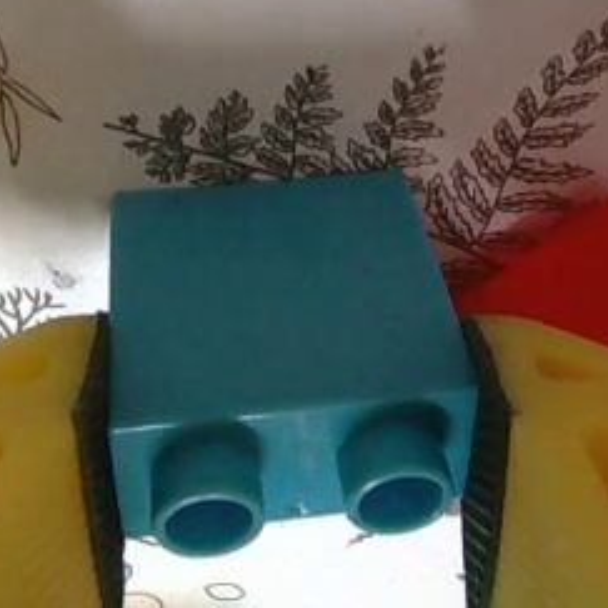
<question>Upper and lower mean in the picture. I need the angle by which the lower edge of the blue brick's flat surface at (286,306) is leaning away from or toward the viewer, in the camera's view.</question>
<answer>41° toward</answer>
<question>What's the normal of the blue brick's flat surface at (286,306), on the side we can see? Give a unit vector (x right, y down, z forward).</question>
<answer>x=0.00, y=-0.65, z=-0.76</answer>
